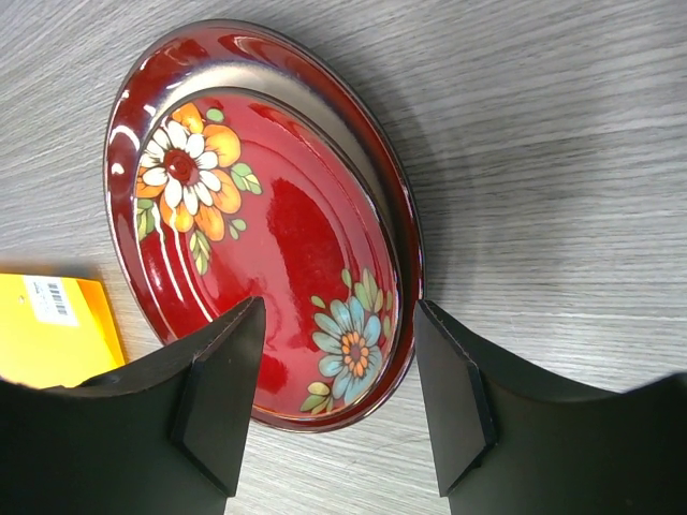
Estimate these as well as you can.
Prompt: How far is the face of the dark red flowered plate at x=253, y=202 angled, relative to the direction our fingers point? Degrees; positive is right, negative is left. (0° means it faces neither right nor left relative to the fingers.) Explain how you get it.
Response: Normal (right, down, forward): (-0.52, 0.33, -0.79)
Fingers: (0.01, -0.77, 0.64)
Result: -34

